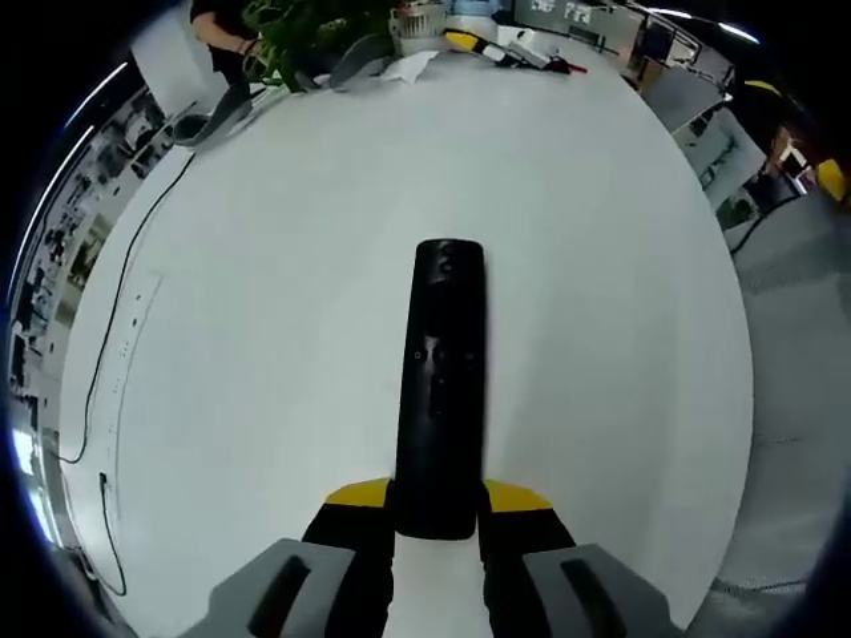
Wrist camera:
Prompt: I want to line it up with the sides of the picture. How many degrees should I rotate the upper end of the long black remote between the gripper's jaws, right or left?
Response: turn it 4° left

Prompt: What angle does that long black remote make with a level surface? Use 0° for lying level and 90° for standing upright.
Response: 1°

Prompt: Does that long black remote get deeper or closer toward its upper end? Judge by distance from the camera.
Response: deeper

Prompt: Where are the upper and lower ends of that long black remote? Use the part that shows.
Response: (453,239) and (433,538)

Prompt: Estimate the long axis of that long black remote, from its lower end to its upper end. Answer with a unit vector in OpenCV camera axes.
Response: x=0.08, y=-0.93, z=0.36

